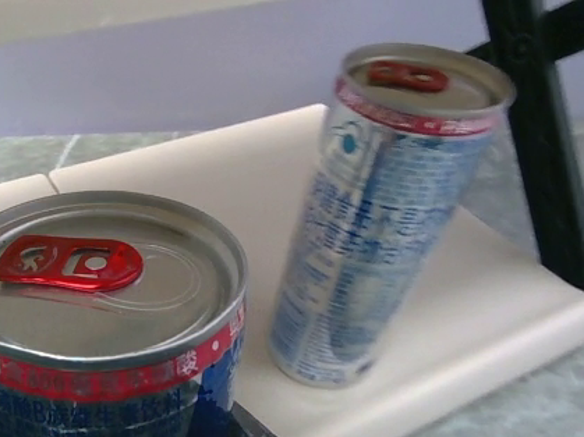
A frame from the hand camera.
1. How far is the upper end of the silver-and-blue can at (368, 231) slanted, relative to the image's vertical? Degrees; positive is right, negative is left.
23
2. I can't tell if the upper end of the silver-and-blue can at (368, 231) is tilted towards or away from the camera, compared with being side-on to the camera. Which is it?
Towards the camera
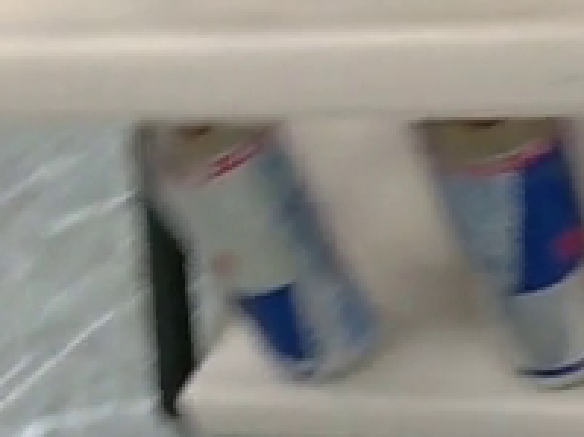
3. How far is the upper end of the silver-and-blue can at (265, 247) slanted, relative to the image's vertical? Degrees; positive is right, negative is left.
-32
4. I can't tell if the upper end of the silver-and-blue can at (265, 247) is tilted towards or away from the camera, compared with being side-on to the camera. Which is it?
Towards the camera
